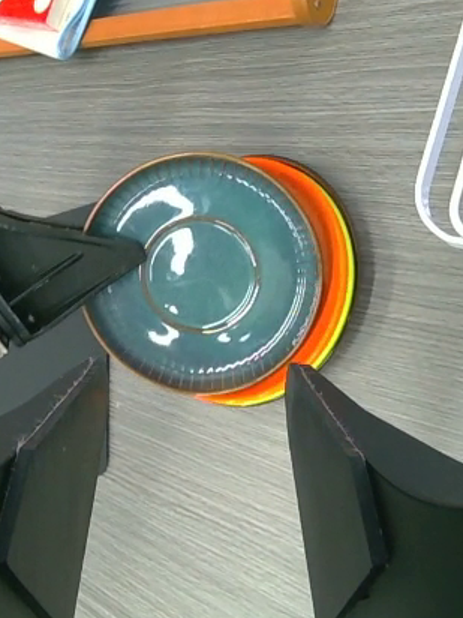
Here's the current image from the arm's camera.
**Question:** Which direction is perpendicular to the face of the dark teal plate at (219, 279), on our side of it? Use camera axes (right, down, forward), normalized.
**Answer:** x=-0.26, y=0.16, z=-0.95

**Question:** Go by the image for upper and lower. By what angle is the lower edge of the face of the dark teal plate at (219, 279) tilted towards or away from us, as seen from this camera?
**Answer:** away from us by 7°

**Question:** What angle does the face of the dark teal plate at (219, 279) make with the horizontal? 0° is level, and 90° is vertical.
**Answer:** 24°

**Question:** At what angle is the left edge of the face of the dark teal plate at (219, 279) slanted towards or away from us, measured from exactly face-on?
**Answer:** away from us by 16°

